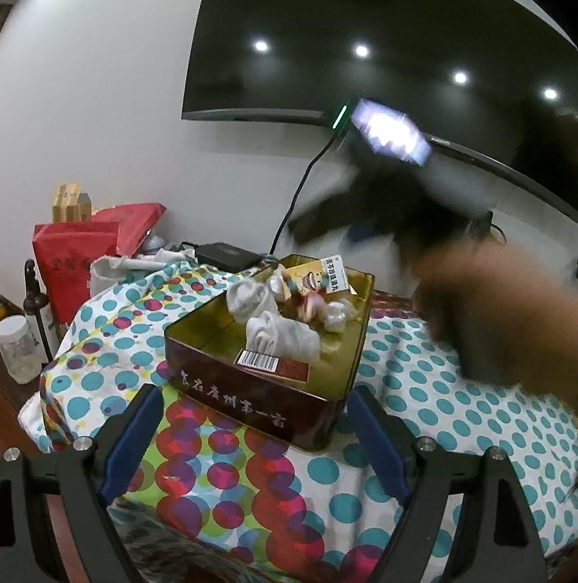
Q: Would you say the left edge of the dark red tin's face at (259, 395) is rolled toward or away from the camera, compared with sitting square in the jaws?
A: Away from the camera
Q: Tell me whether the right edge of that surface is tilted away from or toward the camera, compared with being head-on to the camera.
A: Toward the camera
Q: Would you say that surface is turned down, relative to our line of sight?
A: Yes
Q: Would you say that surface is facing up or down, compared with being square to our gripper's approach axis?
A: Down
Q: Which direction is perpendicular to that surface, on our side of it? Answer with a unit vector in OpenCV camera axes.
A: [-0.32, 0.30, -0.90]
